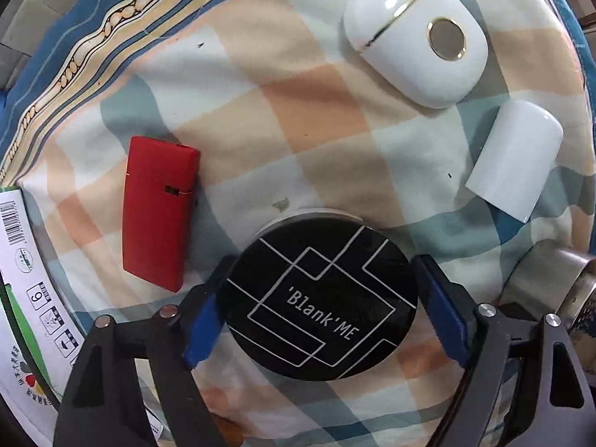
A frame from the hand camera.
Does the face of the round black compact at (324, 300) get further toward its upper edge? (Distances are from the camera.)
No.
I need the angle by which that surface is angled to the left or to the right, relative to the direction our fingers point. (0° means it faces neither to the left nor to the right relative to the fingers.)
Right by 3°.
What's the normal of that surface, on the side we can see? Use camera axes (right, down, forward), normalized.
(-0.04, 0.22, -0.98)
